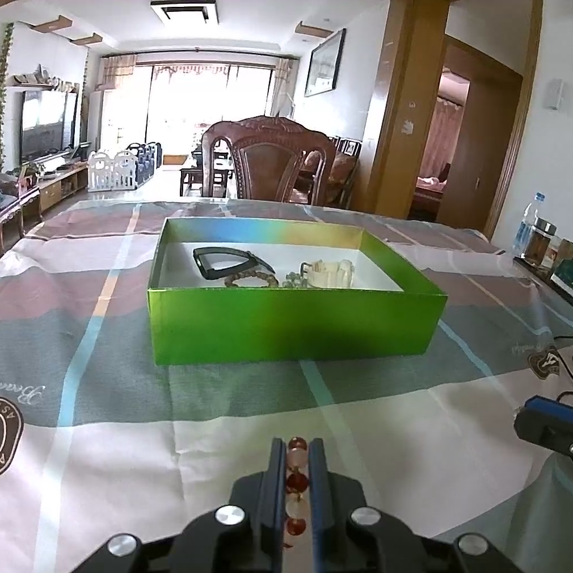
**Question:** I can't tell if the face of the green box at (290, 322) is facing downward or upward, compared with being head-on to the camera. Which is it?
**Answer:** Downward

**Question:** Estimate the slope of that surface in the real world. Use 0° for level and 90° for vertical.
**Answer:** 89°

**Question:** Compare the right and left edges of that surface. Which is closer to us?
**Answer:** The left edge

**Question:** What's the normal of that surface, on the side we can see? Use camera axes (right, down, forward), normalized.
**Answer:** x=0.24, y=0.48, z=-0.85

